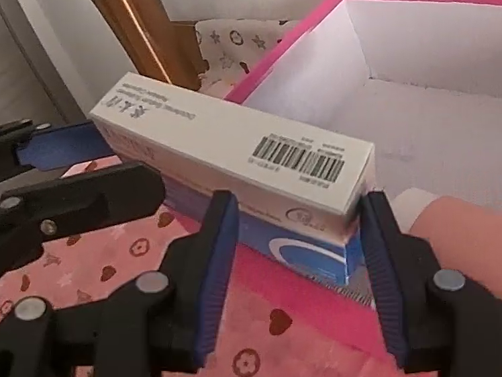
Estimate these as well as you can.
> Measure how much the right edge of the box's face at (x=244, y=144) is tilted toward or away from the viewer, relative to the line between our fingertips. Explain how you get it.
Normal (right, down, forward): x=-0.29, y=-0.46, z=-0.84
Line between the fingertips: x=0.99, y=0.01, z=-0.10
Result: Toward by 12 degrees
